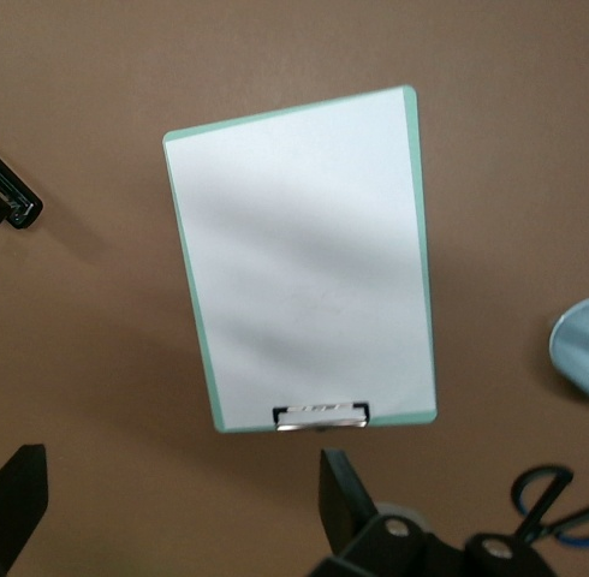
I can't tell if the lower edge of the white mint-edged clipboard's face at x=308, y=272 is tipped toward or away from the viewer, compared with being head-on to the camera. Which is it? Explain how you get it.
Normal (right, down, forward): x=-0.04, y=0.24, z=-0.97
Result: Away
